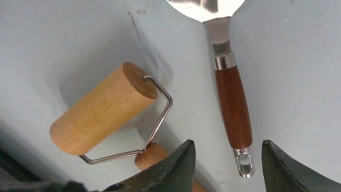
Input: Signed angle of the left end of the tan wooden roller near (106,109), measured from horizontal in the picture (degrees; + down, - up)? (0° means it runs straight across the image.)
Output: 38
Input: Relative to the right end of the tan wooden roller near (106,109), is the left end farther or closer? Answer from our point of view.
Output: Farther
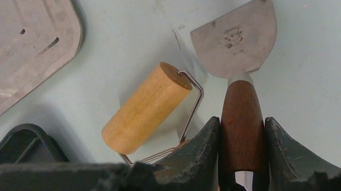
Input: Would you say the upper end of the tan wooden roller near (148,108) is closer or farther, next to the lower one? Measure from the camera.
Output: Closer
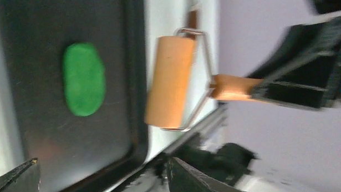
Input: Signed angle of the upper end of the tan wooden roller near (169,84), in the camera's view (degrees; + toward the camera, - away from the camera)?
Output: -4
